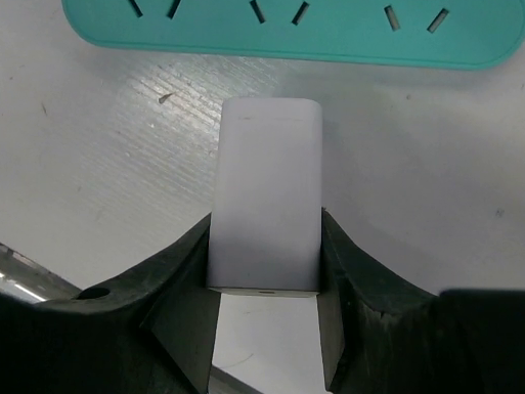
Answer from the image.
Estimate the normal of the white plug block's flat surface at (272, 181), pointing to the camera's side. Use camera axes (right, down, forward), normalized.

[-0.05, -0.16, -0.99]

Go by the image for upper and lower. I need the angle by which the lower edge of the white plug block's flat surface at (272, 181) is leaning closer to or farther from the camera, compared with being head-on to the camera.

closer to the camera by 11 degrees

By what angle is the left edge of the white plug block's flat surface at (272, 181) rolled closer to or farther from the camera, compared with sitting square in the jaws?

closer to the camera by 1 degree

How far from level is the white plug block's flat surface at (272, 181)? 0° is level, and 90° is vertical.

28 degrees

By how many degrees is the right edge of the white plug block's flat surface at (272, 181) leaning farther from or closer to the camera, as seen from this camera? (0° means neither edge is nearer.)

closer to the camera by 2 degrees

